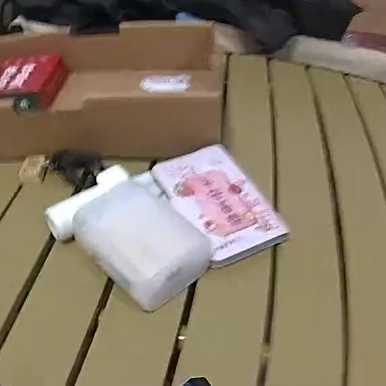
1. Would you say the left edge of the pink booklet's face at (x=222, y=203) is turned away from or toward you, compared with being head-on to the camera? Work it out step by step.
Normal (right, down, forward): (0.10, -0.67, -0.73)
Result: toward
